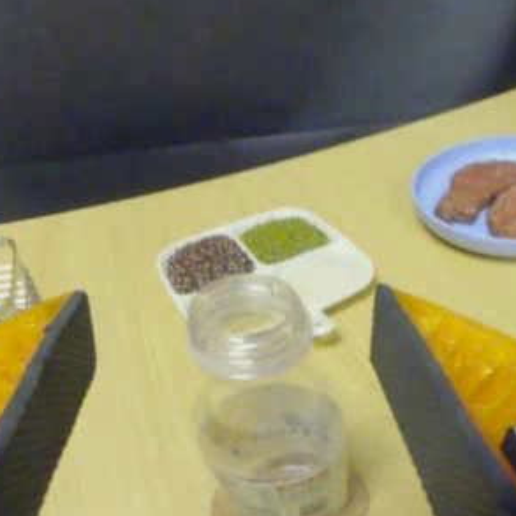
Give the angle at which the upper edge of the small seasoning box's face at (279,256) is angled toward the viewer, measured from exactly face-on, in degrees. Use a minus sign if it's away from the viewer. -46
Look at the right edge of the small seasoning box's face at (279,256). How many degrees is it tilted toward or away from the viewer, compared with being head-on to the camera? 0 deg
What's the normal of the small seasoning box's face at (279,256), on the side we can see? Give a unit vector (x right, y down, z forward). (-0.02, -0.72, -0.69)
